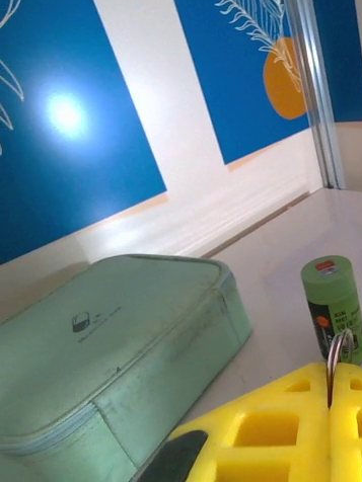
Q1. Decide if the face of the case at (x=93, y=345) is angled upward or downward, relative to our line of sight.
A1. Up

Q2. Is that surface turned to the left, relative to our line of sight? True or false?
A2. True

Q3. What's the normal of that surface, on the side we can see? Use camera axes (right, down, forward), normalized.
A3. x=-0.32, y=-0.87, z=-0.36

